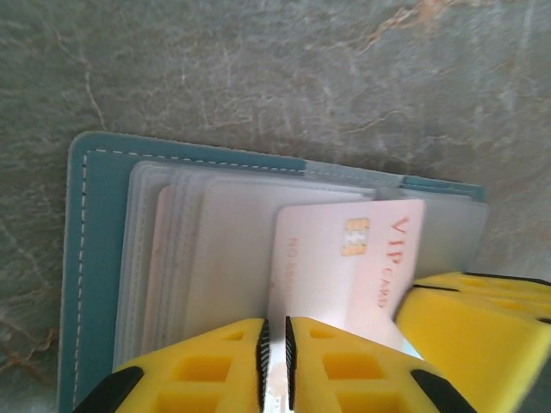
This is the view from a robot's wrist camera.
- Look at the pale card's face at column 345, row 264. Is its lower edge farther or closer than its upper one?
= farther
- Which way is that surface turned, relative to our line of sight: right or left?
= right
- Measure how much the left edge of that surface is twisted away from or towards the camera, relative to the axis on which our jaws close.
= 29° towards the camera
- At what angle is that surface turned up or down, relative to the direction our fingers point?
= 8° up
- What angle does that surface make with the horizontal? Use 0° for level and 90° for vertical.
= 4°
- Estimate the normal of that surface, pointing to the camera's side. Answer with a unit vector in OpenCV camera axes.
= x=0.47, y=0.25, z=-0.84
